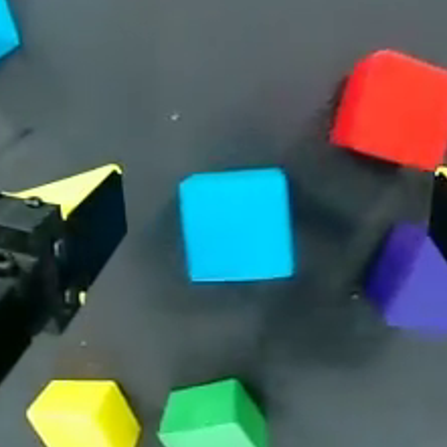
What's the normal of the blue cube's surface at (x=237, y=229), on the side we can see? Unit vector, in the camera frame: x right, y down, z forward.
(-0.08, 0.19, -0.98)
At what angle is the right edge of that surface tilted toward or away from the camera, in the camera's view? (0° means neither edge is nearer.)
3° toward the camera
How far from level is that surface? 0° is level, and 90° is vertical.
3°
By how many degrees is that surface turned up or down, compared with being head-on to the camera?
12° down
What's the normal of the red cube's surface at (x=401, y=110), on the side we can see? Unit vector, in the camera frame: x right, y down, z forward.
(-0.07, 0.22, -0.97)
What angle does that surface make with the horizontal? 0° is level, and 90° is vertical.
1°
